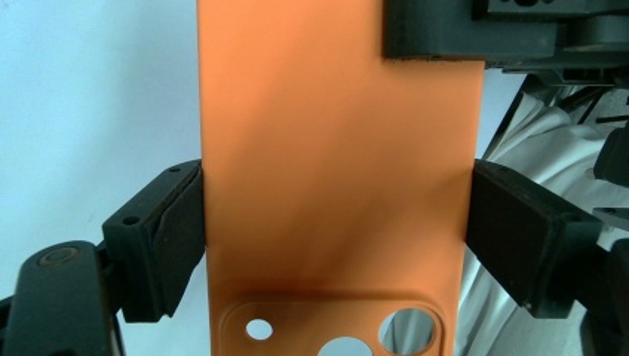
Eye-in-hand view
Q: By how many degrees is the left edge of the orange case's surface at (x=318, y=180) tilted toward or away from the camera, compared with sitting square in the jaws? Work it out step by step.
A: Normal (right, down, forward): (0.02, 0.16, -0.99)
Line between the fingertips: (1.00, 0.00, 0.00)
Result: Toward the camera by 1 degree
